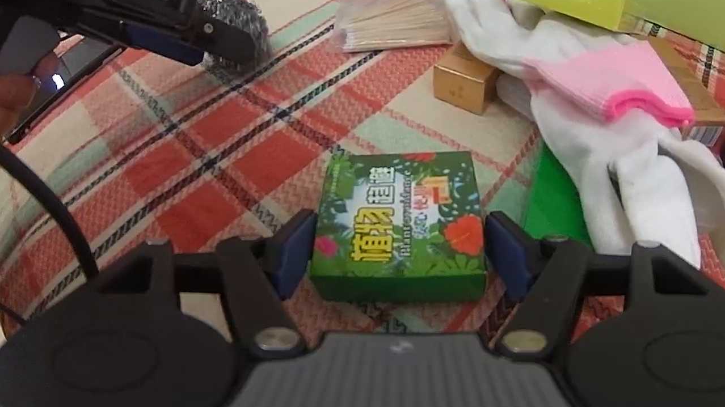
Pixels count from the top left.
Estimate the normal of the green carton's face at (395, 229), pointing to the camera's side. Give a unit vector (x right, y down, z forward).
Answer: x=-0.15, y=-0.60, z=-0.79
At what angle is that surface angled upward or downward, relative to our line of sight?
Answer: 33 deg up
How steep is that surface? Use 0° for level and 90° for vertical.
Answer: 3 deg
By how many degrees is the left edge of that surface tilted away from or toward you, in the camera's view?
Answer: 6 deg away
